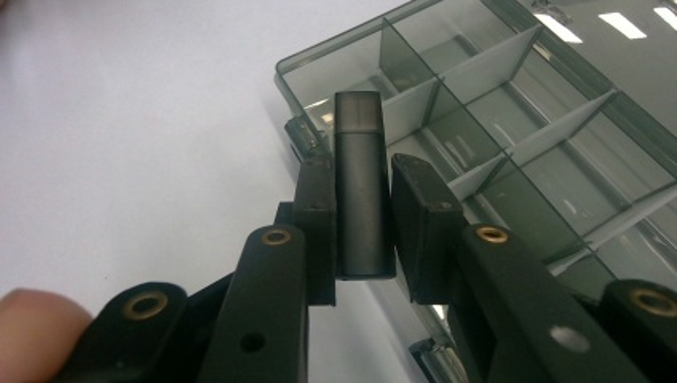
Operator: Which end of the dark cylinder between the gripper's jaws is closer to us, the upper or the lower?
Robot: the lower end
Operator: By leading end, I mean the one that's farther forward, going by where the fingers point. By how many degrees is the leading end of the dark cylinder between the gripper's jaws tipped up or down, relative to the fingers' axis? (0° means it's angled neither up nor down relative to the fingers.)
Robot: up by 46°
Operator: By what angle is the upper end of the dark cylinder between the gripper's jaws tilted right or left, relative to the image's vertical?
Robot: left by 4°
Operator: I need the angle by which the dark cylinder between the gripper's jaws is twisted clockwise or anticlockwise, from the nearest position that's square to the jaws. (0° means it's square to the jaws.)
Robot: anticlockwise by 2°
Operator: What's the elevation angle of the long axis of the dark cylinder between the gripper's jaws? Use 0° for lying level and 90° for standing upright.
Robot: 4°
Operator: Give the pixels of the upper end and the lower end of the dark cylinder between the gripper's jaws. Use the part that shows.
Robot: 355,90 and 367,279
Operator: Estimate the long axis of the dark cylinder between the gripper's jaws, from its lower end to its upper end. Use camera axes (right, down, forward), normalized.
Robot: [-0.03, -0.90, 0.44]
